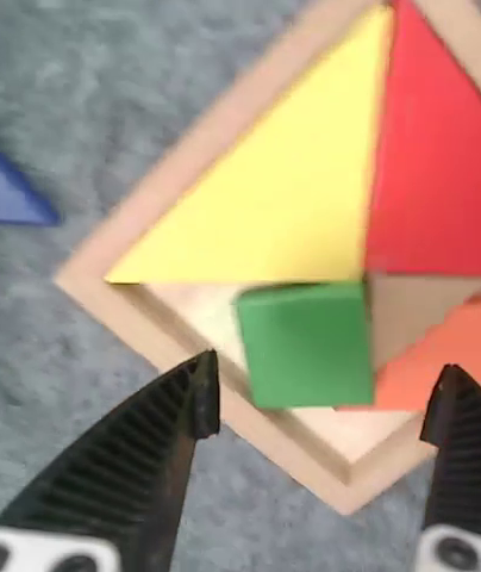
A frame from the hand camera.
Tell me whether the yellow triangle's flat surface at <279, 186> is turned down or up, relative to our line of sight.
down
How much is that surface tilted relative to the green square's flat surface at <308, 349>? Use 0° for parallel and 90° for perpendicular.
7°
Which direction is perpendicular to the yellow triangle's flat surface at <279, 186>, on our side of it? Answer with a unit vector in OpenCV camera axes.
x=-0.01, y=0.34, z=-0.94
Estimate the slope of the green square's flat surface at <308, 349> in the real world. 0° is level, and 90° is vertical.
6°
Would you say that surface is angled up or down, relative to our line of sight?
down
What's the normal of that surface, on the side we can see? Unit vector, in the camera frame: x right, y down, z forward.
x=-0.13, y=0.32, z=-0.94
